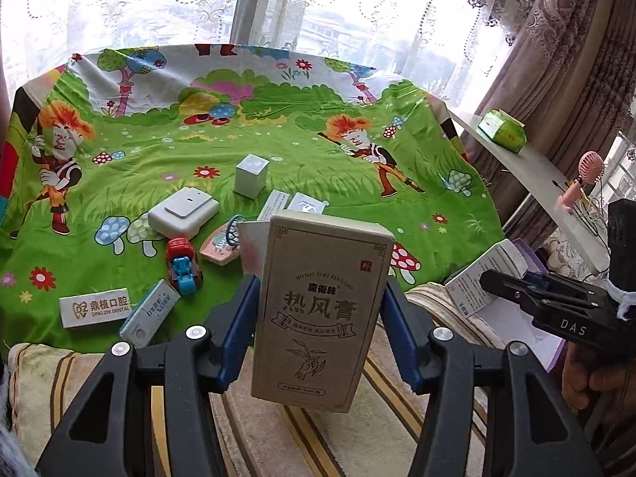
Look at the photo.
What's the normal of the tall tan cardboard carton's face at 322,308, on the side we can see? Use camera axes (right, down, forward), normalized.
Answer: [-0.13, 0.15, -0.98]
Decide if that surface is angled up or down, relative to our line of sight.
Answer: Down
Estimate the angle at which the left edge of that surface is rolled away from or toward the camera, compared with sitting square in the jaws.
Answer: 8 degrees away from the camera
